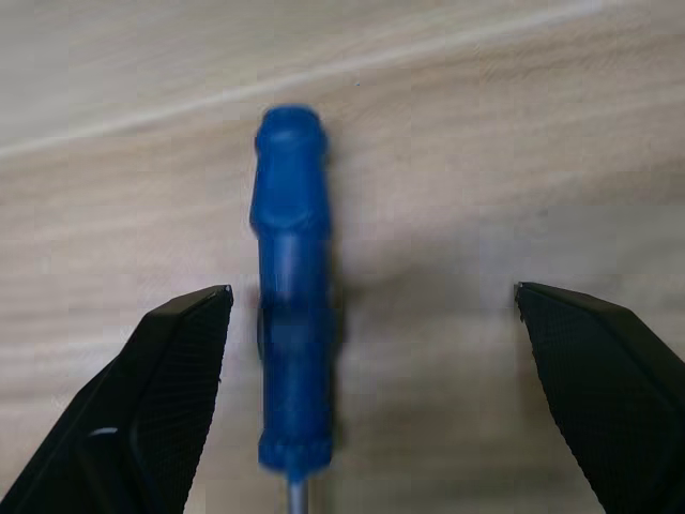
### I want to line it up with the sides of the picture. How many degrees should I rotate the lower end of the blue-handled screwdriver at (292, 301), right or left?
Turn it 1° left.

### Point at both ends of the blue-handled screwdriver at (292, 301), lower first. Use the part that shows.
(298, 513) and (288, 105)

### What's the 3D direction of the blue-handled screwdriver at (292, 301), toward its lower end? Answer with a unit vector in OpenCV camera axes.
[0.04, 0.99, -0.11]

